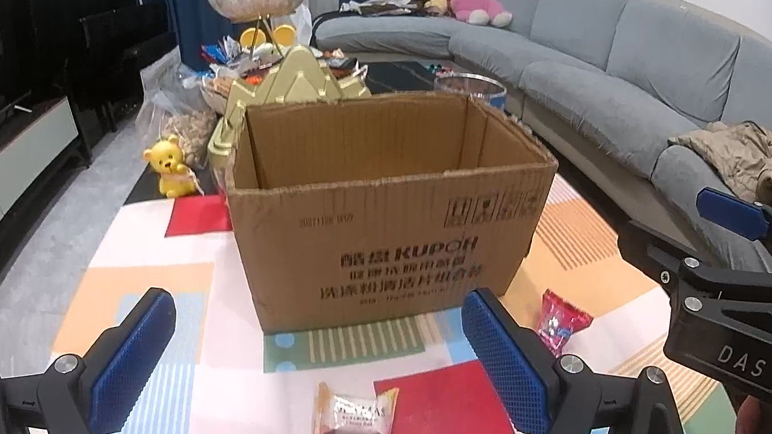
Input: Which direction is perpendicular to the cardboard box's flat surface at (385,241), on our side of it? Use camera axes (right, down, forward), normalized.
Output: x=0.24, y=0.63, z=-0.74
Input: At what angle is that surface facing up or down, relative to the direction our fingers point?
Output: 20 degrees down
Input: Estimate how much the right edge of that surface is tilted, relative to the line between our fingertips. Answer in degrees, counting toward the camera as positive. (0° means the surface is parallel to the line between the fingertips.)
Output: -5
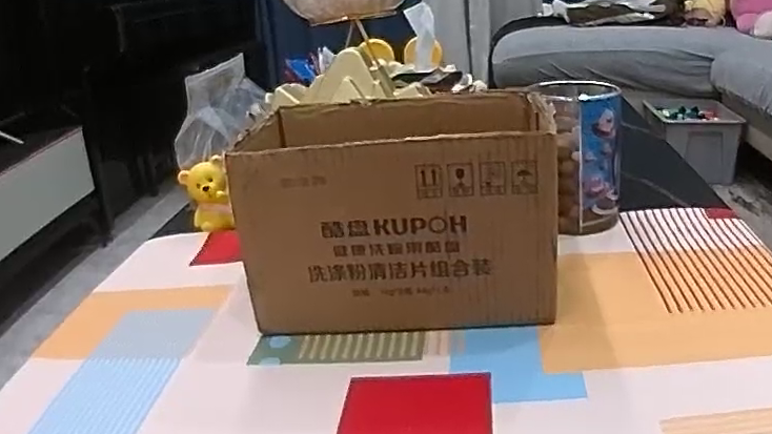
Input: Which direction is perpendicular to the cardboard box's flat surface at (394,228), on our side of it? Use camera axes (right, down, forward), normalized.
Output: x=-0.13, y=0.40, z=-0.91
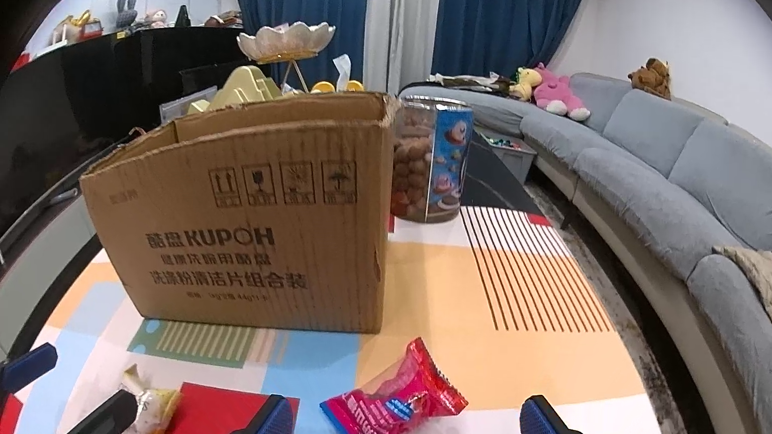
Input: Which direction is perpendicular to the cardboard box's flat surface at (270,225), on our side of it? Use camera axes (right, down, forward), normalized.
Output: x=-0.05, y=0.50, z=-0.86
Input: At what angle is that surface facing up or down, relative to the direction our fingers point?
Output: 32 degrees down
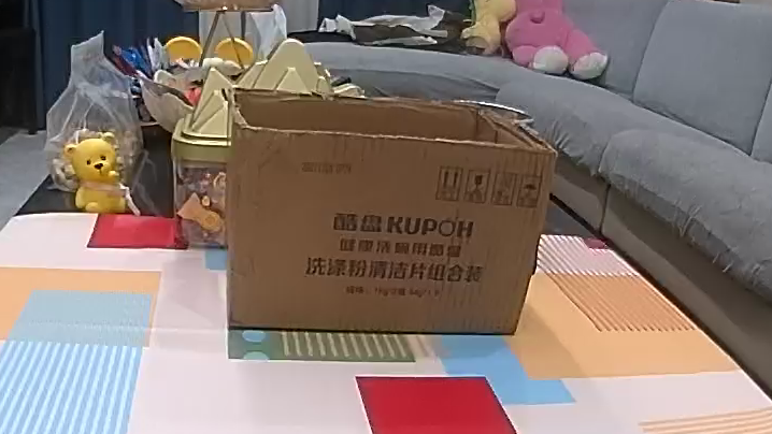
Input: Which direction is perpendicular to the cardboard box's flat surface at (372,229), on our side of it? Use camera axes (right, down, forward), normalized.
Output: x=0.23, y=0.37, z=-0.90
